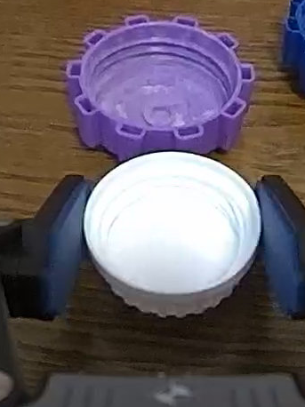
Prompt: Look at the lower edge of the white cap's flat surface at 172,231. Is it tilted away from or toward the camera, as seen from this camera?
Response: toward

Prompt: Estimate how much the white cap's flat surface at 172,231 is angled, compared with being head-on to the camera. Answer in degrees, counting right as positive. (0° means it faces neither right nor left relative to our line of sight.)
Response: 2

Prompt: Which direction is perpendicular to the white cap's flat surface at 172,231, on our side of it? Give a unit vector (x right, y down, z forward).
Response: [0.01, -0.49, -0.87]

